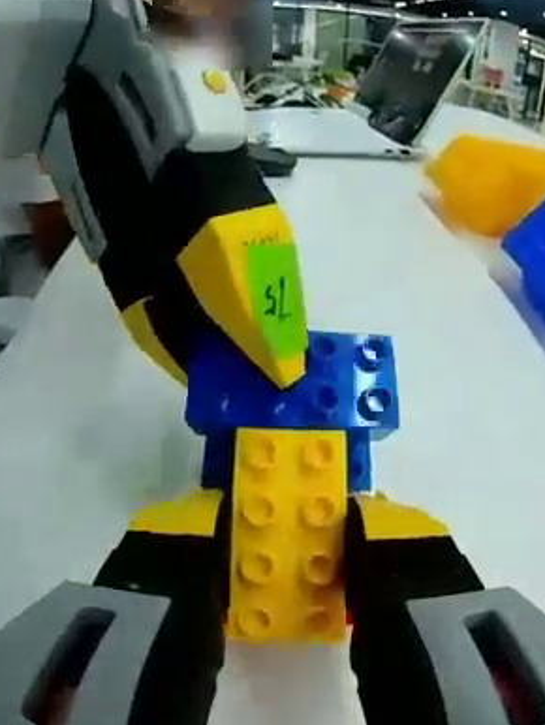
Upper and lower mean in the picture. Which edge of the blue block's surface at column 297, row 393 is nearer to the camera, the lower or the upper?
lower
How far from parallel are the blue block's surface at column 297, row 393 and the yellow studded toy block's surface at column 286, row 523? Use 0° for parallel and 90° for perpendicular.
10 deg
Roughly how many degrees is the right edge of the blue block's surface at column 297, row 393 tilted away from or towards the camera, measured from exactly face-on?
6 deg away
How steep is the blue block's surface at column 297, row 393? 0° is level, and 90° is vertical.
29 deg
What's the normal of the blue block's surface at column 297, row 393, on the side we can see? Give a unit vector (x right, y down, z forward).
[0.04, -0.25, -0.97]
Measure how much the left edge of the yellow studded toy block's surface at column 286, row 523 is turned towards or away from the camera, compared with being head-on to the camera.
2 deg towards
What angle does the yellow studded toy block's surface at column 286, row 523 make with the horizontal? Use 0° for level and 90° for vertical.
19 deg
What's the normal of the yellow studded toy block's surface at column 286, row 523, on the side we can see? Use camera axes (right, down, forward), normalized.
[0.00, -0.42, -0.91]
